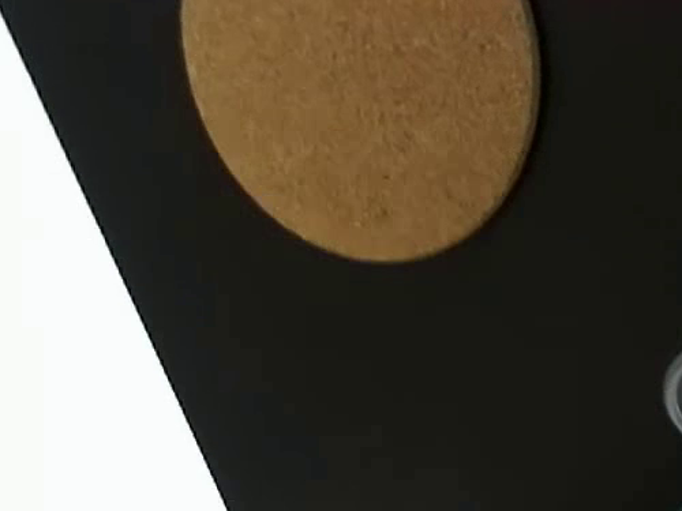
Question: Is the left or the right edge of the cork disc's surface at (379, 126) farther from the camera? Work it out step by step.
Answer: Normal (right, down, forward): (-0.56, 0.21, -0.80)
Result: the left edge

